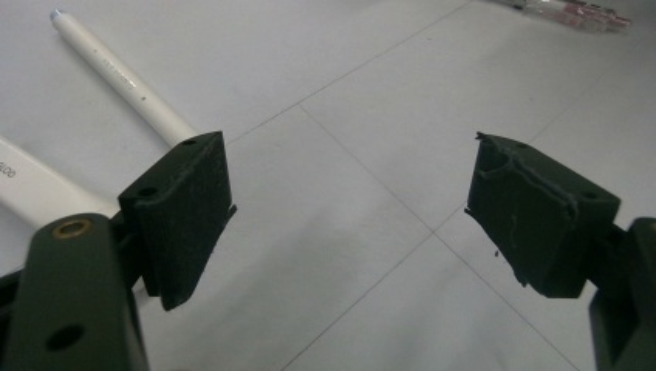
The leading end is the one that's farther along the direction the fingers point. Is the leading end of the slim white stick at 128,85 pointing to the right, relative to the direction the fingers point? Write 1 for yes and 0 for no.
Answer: 0
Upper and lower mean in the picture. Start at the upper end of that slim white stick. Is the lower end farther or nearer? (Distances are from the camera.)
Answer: Nearer.
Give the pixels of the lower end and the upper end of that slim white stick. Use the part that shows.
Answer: 186,143 and 54,11
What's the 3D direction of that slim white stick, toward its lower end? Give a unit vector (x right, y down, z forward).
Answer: (0.71, 0.61, -0.35)
